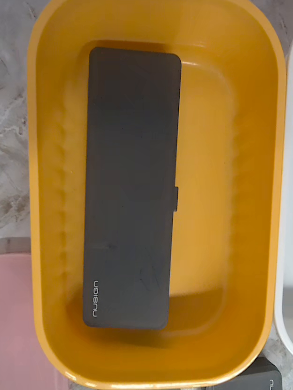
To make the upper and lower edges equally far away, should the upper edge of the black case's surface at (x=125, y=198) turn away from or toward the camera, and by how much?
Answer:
turn it toward the camera by 1 degree
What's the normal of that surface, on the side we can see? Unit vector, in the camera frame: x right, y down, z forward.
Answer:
x=0.03, y=-0.02, z=-1.00
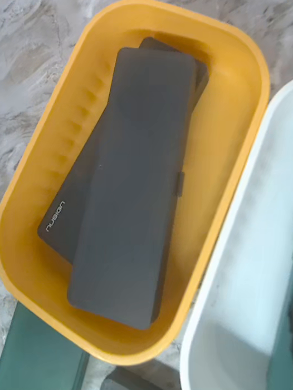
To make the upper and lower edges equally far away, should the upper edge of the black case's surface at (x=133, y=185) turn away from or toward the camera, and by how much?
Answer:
turn it toward the camera by 3 degrees
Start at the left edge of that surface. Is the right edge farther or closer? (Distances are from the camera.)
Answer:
closer
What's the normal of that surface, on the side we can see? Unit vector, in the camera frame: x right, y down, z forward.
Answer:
x=-0.23, y=-0.03, z=-0.97
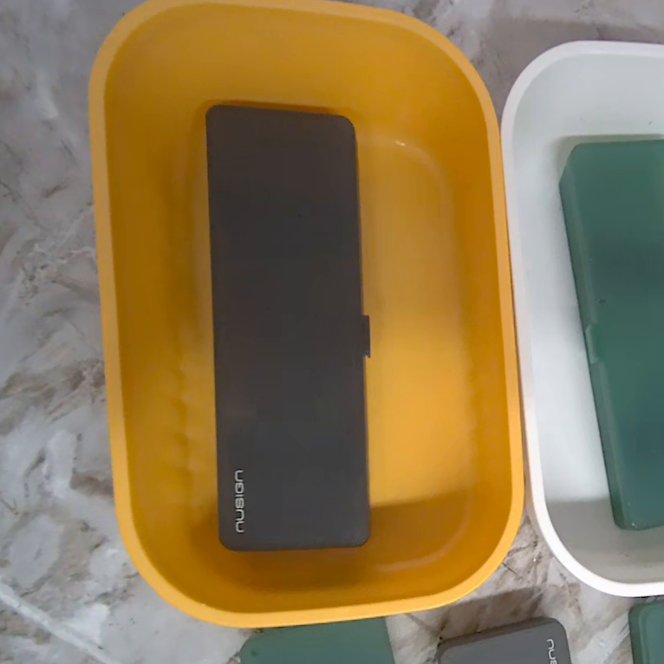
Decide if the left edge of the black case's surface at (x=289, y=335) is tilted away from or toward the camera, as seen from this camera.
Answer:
away
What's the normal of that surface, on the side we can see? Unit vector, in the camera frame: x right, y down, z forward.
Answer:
x=-0.10, y=-0.28, z=-0.95
